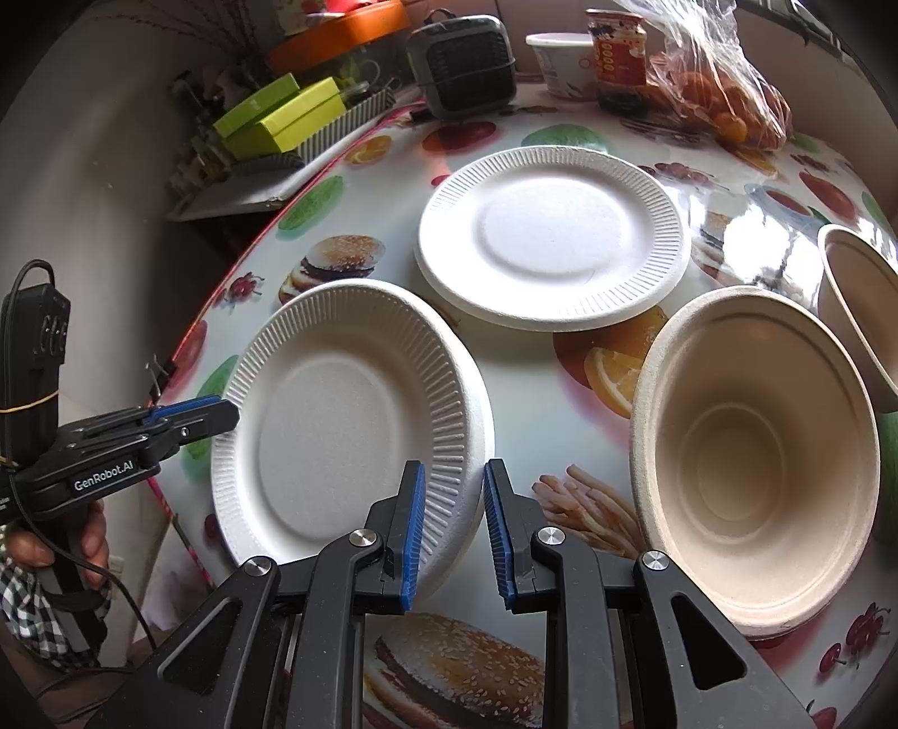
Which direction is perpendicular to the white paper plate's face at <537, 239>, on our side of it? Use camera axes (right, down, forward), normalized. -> (-0.24, -0.42, -0.88)
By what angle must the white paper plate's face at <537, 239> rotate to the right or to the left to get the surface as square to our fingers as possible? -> Turn it 17 degrees right
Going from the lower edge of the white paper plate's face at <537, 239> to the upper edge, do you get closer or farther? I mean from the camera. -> Farther
